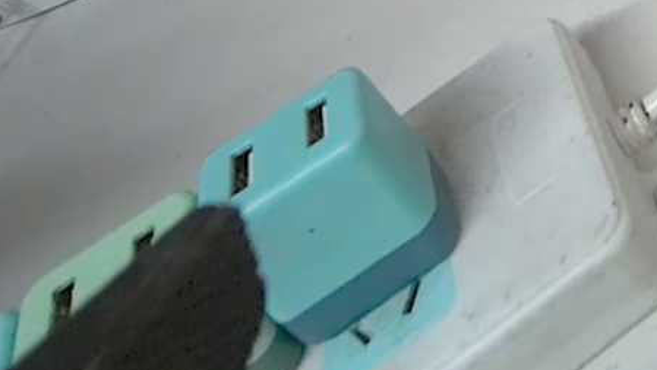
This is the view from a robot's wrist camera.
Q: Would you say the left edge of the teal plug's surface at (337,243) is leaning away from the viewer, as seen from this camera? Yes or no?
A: No.
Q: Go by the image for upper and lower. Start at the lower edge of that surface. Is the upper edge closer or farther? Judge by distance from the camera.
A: Closer.
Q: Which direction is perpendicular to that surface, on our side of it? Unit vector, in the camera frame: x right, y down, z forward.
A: x=0.13, y=0.68, z=-0.73
